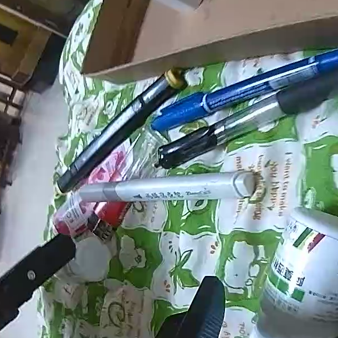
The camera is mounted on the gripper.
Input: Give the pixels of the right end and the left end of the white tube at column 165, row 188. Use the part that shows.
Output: column 256, row 184 and column 76, row 194
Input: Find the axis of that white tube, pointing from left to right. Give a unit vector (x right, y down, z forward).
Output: x=0.74, y=-0.07, z=-0.67
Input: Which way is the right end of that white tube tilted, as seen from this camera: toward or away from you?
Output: toward me
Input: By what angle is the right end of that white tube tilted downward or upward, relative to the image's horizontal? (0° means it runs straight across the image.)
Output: upward by 3 deg
